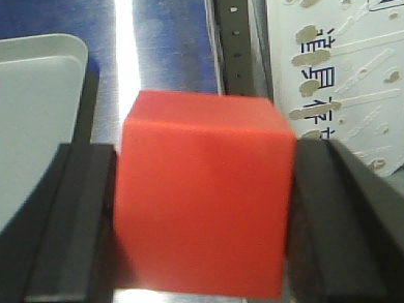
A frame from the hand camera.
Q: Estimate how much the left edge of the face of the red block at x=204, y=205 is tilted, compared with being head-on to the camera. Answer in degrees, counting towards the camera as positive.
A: 3
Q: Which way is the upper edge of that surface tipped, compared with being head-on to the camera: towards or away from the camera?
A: towards
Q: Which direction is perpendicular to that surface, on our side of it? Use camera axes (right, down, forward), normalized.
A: [0.04, 0.33, -0.94]
